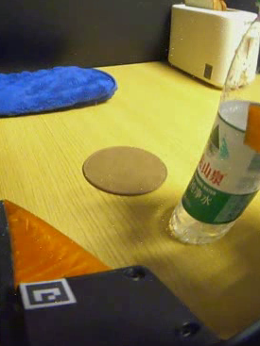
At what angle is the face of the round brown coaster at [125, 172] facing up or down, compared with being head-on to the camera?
52° up
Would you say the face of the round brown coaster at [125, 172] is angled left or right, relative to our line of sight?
Right
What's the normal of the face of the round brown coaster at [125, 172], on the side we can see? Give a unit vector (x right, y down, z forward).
[0.18, -0.78, -0.60]
